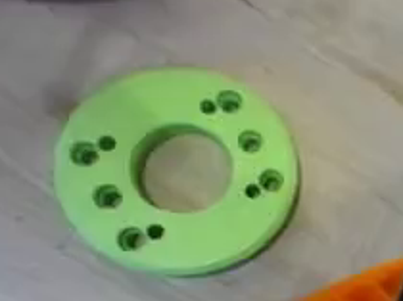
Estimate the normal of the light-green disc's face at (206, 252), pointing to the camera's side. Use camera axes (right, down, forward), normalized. x=-0.09, y=-0.22, z=-0.97
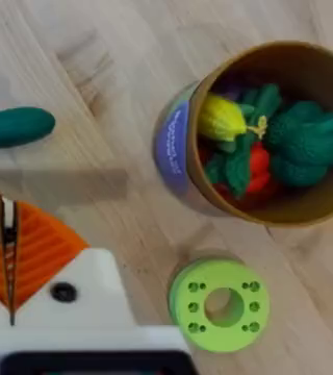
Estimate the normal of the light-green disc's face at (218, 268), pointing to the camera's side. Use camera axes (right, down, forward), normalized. x=0.39, y=0.02, z=-0.92
